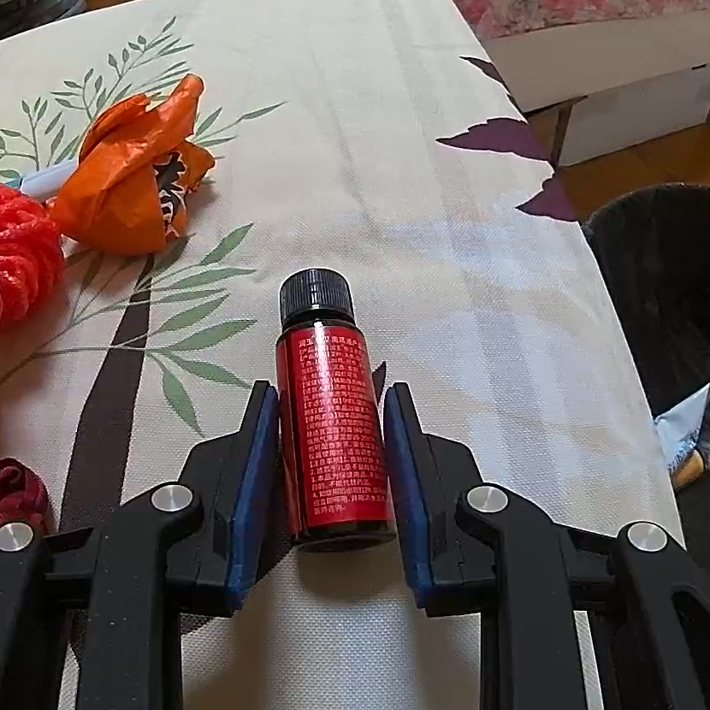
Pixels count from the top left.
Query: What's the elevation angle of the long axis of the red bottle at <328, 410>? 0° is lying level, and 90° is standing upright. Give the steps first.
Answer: Ends: upper <312, 269>; lower <344, 549>
Axis, lower to upper (right, down, forward): x=-0.13, y=-0.85, z=0.51
Up: x=0.01, y=-0.50, z=-0.86
Result: 1°
